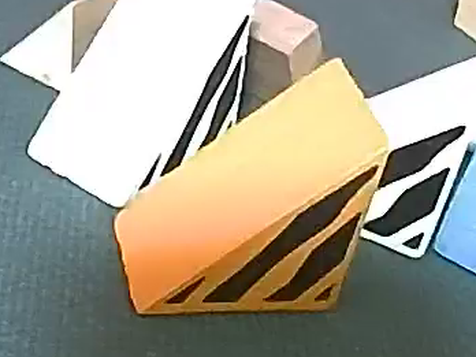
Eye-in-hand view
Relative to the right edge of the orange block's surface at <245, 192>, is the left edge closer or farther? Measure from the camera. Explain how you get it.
Normal (right, down, forward): x=-0.50, y=-0.47, z=-0.73
Result: farther
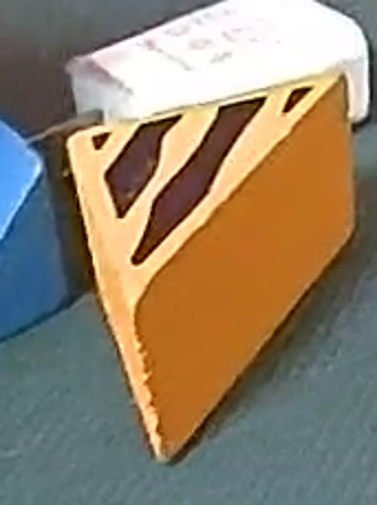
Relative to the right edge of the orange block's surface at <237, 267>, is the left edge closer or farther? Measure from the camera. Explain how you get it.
Normal (right, down, forward): x=0.83, y=0.18, z=-0.54
Result: closer
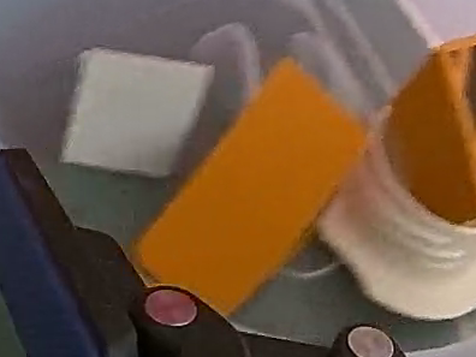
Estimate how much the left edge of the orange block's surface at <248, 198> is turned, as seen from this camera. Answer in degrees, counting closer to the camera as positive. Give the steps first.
Normal (right, down, forward): x=0.00, y=0.02, z=-1.00
Result: 1
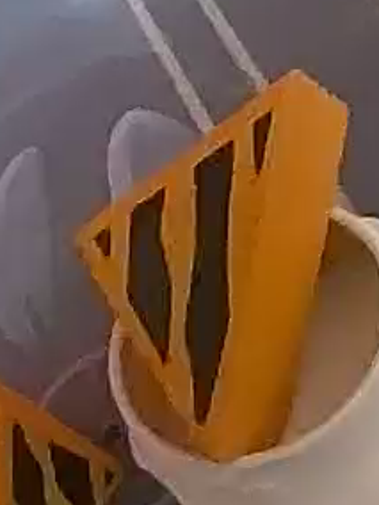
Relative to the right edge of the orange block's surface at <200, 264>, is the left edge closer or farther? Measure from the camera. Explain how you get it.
Normal (right, down, forward): x=-0.42, y=-0.05, z=-0.91
Result: farther
